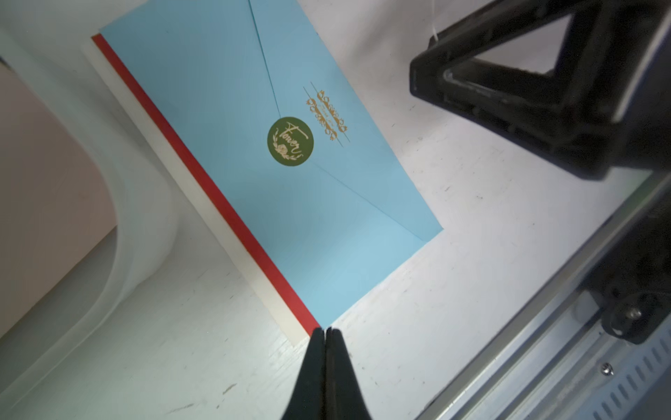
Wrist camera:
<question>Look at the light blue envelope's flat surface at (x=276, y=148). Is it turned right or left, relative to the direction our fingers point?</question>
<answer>Right</answer>
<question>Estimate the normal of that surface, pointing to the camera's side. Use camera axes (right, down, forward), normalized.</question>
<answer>x=0.15, y=0.06, z=-0.99</answer>
